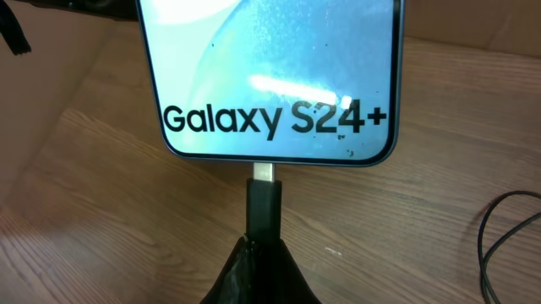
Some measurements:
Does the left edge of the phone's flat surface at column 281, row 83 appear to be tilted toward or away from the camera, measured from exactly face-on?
away

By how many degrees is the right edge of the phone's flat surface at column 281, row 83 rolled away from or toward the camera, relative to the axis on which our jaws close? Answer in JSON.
{"direction": "toward", "degrees": 16}

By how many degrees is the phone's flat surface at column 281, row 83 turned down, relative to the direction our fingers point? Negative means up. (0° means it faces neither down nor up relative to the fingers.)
-8

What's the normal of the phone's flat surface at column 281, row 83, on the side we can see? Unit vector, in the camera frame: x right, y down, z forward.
x=-0.27, y=0.28, z=-0.92

